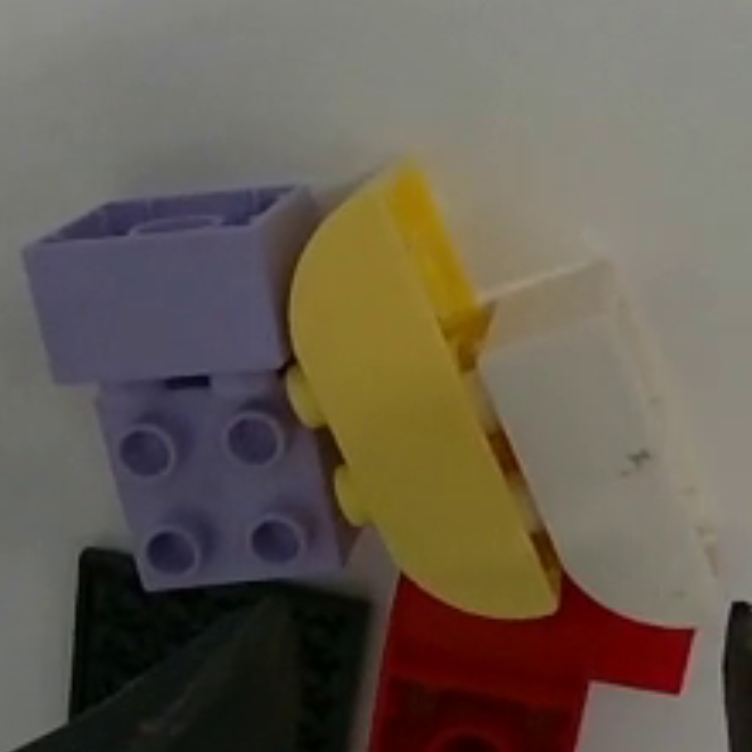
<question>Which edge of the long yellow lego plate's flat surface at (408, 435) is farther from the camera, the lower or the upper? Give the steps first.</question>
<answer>Normal (right, down, forward): (-0.20, 0.31, -0.93)
Result: the lower edge</answer>
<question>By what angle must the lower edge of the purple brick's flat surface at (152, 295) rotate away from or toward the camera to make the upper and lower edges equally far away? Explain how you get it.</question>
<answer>Normal (right, down, forward): (-0.17, 0.30, -0.94)
Result: turn it toward the camera by 15 degrees</answer>
